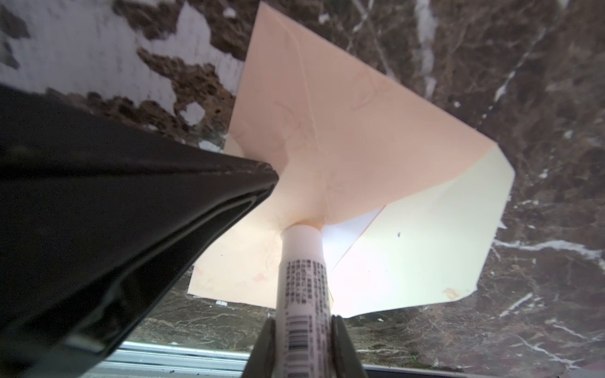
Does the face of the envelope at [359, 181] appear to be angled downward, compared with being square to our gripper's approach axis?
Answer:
yes
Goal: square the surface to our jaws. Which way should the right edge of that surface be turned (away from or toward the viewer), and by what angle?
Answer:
turn it toward the viewer by 3 deg
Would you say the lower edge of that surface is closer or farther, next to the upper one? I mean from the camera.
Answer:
farther
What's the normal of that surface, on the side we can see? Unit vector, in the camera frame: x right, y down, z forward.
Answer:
x=0.07, y=0.58, z=-0.81
